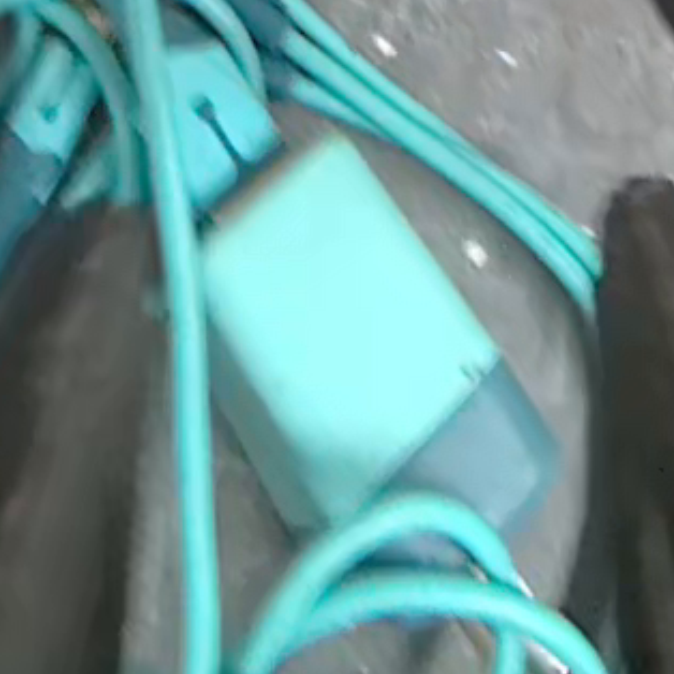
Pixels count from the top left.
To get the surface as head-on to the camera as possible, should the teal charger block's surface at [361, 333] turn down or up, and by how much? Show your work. Normal (right, down, forward): x=0.09, y=-0.05, z=-0.99
Result: turn it 3° down
